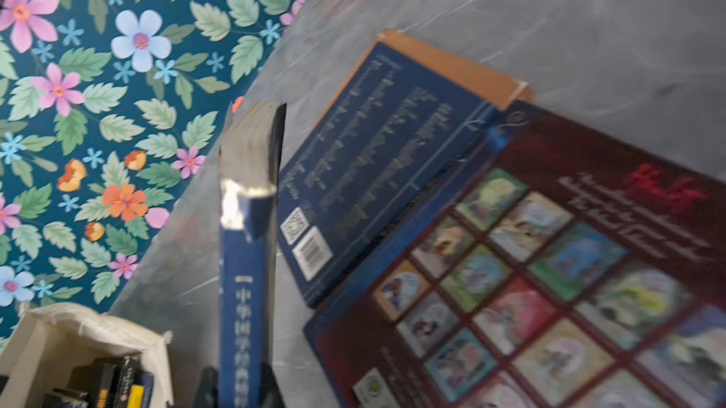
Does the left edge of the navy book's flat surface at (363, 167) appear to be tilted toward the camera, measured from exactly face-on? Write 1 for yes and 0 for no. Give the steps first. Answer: Normal (right, down, forward): [-0.53, -0.35, -0.78]
Result: 0
